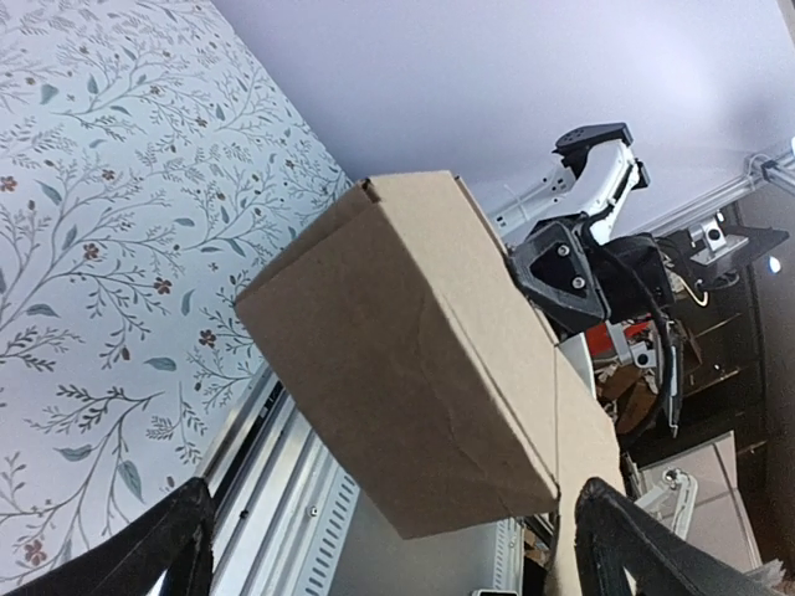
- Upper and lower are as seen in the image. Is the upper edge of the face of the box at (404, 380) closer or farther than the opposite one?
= Closer.
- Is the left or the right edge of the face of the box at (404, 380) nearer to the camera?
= The right edge.
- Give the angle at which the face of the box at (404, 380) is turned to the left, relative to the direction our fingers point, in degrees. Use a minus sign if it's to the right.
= 18
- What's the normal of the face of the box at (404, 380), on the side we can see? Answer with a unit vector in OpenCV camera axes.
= x=-0.31, y=0.31, z=-0.90
